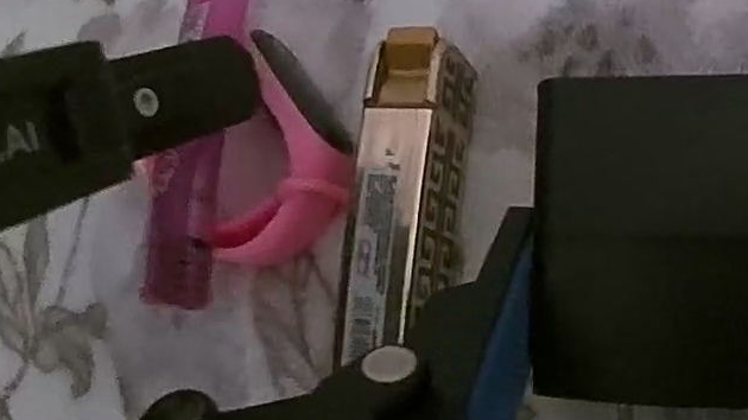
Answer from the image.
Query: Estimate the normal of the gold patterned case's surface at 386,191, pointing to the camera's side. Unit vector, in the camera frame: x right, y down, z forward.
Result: (-0.50, -0.23, -0.83)
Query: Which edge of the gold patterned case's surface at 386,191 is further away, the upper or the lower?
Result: Upper
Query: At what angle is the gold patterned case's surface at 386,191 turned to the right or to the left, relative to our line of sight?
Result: Left by 30 degrees
